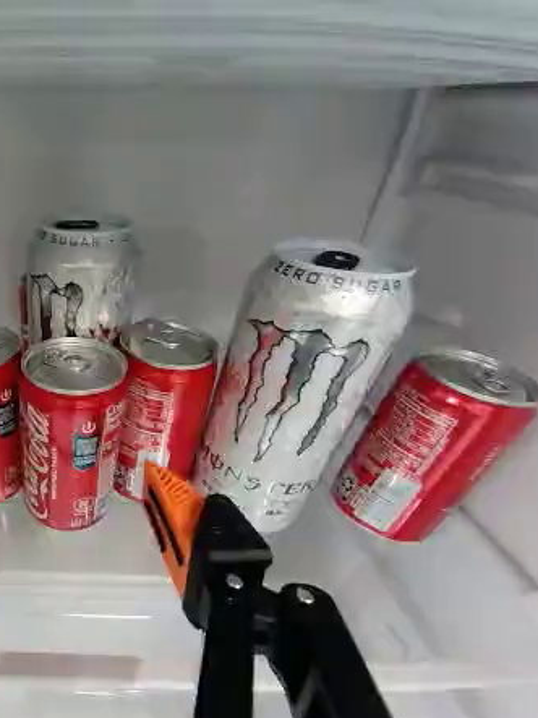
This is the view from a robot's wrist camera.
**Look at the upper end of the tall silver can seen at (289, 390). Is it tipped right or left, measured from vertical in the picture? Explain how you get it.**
Ends: upper (354, 243); lower (232, 517)
Result: Right.

